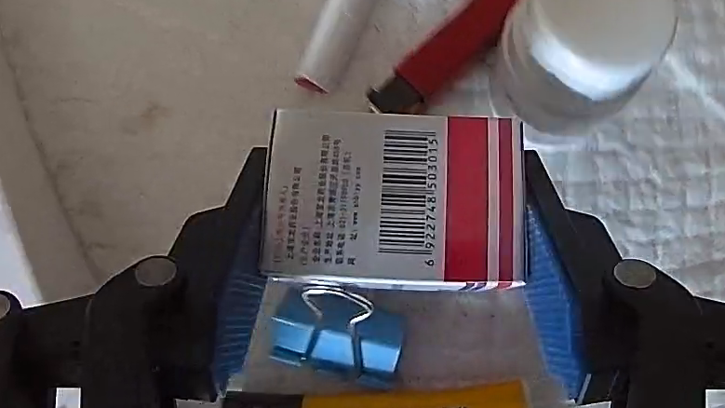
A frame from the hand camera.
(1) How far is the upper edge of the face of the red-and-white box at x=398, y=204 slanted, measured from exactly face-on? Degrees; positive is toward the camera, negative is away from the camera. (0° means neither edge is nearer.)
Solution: -12
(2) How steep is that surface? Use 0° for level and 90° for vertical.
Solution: 6 degrees
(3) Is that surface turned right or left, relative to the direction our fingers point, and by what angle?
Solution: 0 degrees
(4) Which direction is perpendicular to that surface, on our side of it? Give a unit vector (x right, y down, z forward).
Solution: x=-0.03, y=-0.20, z=-0.98
